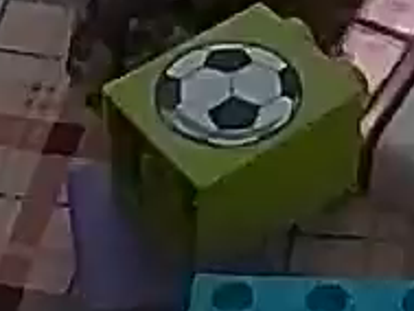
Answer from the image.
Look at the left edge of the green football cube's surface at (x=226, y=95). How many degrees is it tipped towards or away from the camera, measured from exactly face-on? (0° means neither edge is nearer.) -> 1° away from the camera
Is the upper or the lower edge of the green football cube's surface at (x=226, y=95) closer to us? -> the lower edge
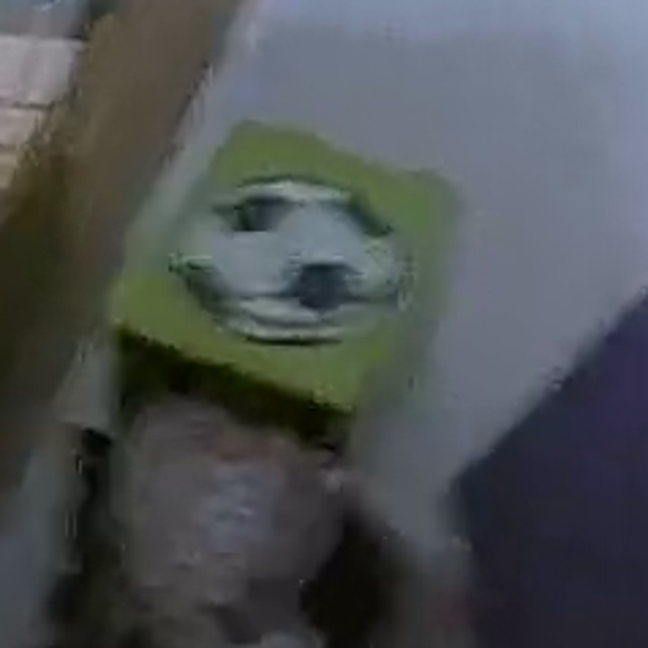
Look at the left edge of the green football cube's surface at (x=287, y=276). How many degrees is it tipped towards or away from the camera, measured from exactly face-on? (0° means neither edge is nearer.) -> 5° towards the camera
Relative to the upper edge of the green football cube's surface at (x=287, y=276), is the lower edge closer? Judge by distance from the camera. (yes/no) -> yes
